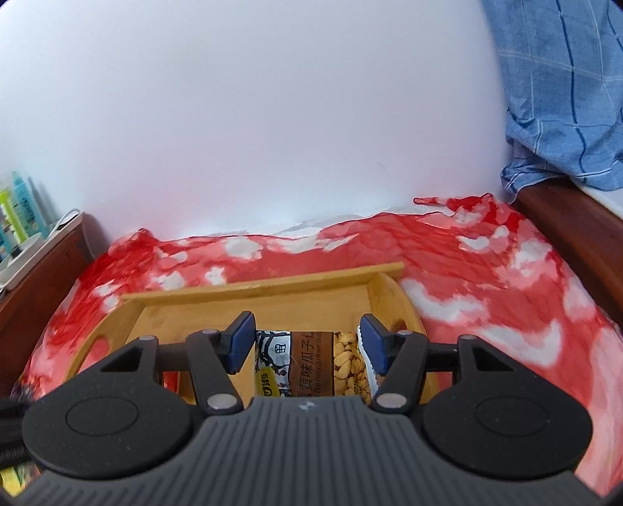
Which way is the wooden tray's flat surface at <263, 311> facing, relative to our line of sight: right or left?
left
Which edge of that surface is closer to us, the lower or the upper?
lower
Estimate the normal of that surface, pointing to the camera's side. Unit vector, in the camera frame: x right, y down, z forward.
x=-0.19, y=-0.79, z=-0.58
